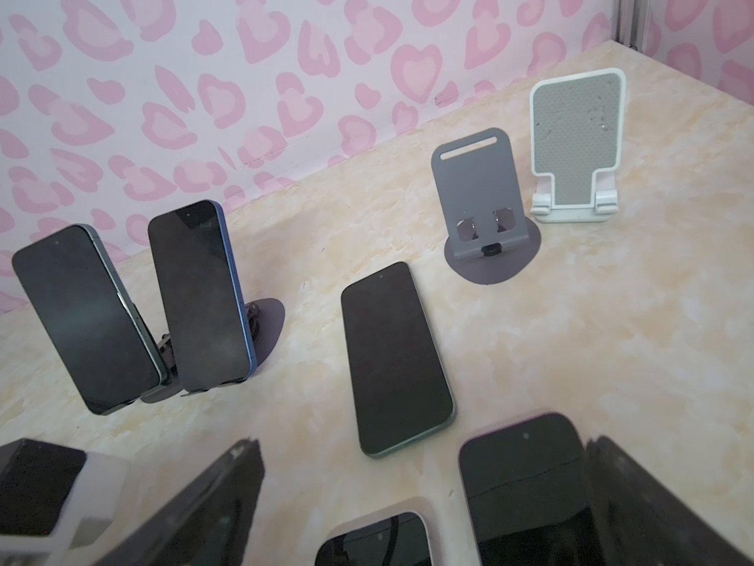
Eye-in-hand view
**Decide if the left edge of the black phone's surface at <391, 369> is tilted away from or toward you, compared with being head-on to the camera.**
away

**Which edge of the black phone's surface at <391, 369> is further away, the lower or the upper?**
upper

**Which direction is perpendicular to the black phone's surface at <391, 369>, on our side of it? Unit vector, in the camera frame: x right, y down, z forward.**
x=-0.41, y=-0.58, z=-0.71

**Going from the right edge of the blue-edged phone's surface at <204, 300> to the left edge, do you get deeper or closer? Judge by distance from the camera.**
deeper

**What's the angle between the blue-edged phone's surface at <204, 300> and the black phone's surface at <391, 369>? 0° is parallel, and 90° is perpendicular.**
40°

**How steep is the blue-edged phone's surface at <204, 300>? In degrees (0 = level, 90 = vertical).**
41°

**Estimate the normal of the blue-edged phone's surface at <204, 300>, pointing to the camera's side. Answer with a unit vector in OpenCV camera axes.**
x=-0.27, y=0.04, z=-0.96

